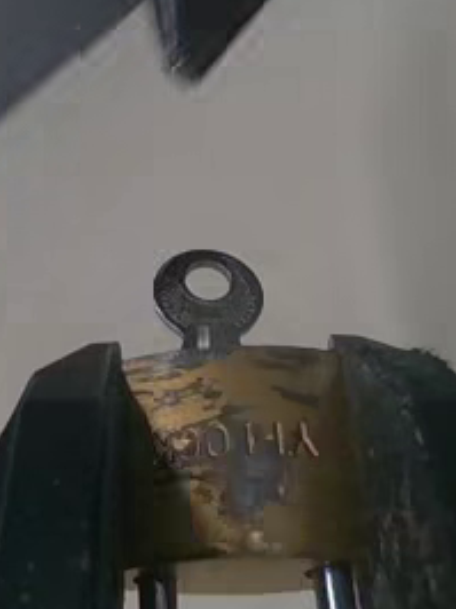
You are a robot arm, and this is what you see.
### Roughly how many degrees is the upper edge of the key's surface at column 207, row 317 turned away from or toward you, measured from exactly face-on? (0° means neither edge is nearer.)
25° away from me.

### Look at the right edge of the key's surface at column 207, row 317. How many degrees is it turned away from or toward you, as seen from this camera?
1° toward me.

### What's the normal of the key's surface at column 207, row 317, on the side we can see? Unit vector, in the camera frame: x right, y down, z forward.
(0.01, -0.43, -0.90)

